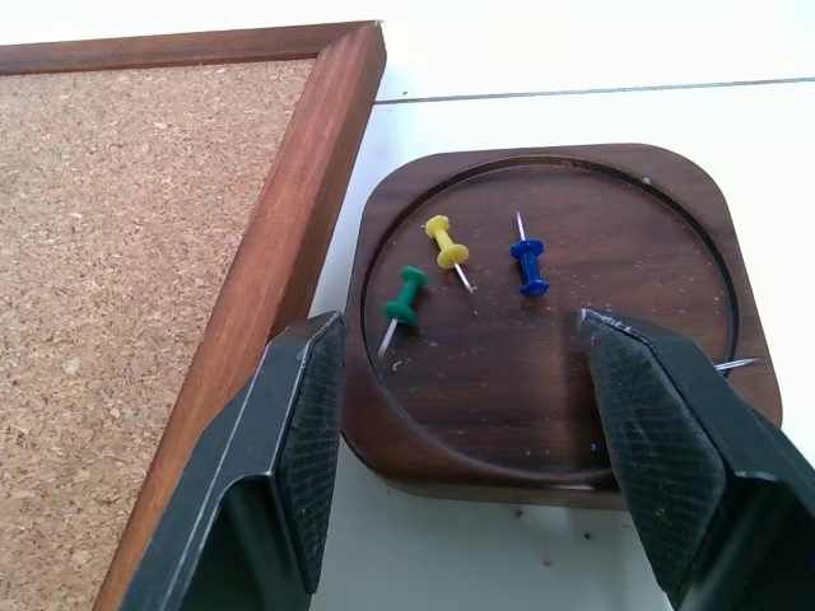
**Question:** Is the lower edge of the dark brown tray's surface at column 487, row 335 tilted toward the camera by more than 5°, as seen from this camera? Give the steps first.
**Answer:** Normal (right, down, forward): [-0.15, -0.52, -0.84]
Result: yep

